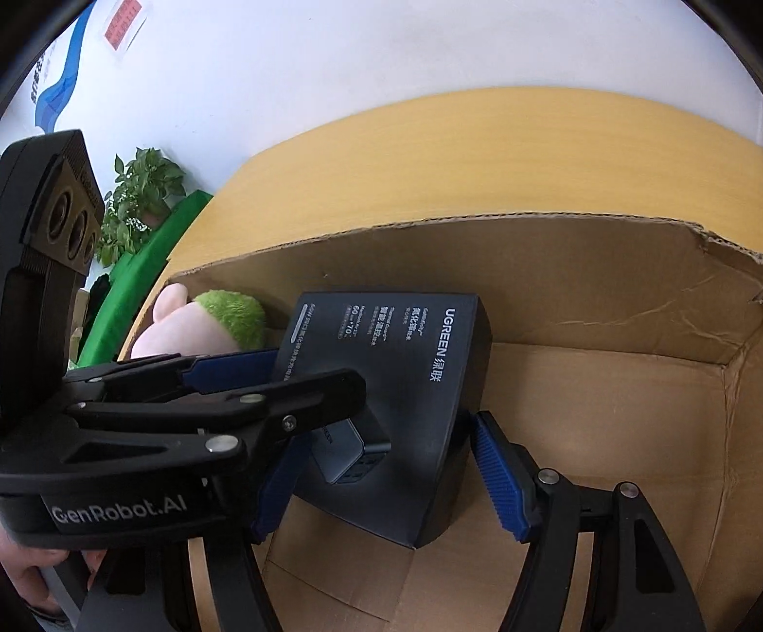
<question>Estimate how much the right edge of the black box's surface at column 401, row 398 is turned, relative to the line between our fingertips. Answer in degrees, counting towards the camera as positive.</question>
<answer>25</answer>
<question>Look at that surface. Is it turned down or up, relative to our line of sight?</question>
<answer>Up.</answer>
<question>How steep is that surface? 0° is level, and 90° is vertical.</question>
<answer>9°.</answer>
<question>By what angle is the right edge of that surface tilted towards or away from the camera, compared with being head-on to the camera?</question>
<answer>Towards by 23°.</answer>
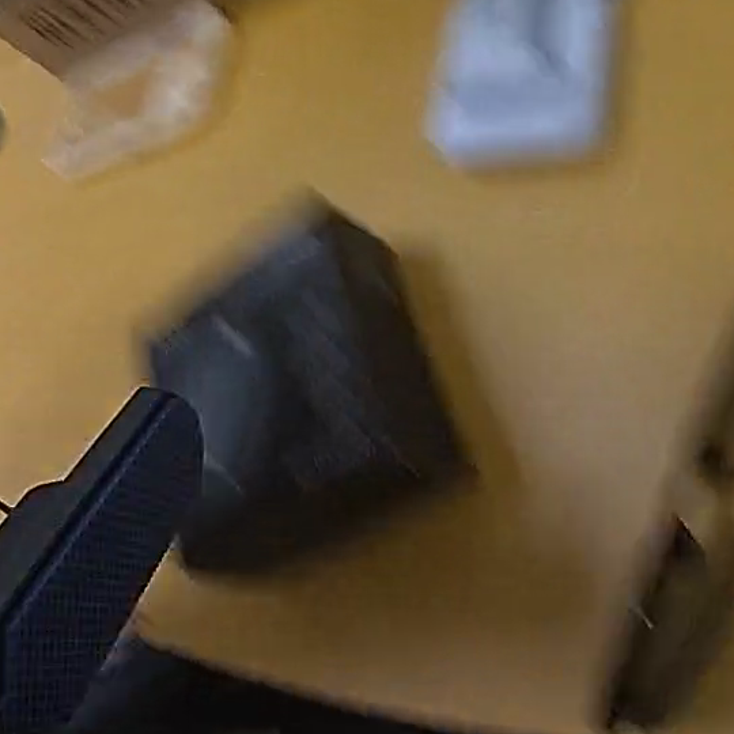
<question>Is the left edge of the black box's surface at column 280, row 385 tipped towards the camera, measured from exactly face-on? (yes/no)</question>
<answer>No.</answer>
